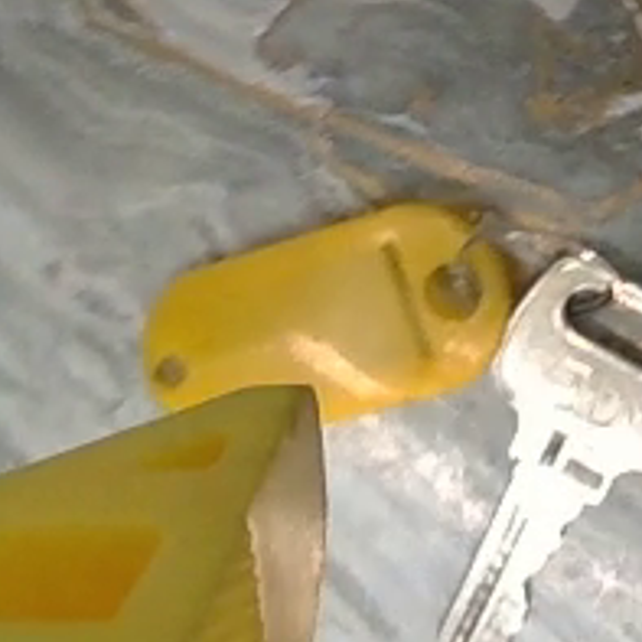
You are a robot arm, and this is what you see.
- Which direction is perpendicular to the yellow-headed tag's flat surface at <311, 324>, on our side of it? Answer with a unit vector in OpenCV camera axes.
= [-0.43, 0.24, -0.87]
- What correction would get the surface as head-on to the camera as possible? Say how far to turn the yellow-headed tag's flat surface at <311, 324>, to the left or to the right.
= Turn it 27 deg right.
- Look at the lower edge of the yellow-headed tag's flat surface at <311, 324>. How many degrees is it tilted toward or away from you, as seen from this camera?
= 16 deg away.
